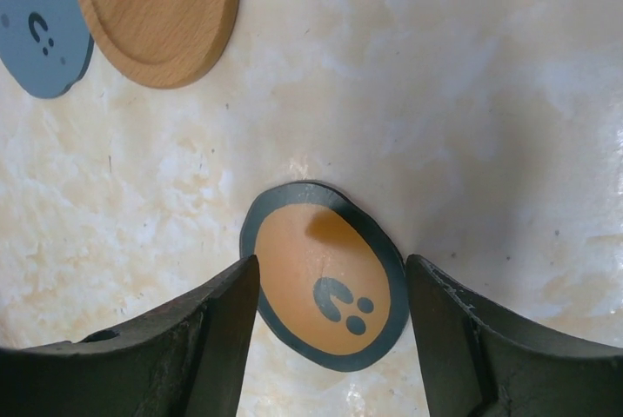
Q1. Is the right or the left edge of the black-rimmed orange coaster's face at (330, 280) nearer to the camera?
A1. right

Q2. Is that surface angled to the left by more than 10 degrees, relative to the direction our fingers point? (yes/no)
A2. yes

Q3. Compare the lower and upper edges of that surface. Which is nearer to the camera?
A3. upper

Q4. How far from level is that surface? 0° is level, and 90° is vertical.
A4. 0 degrees

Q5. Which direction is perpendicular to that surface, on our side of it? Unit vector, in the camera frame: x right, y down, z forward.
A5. x=-0.46, y=0.27, z=-0.84

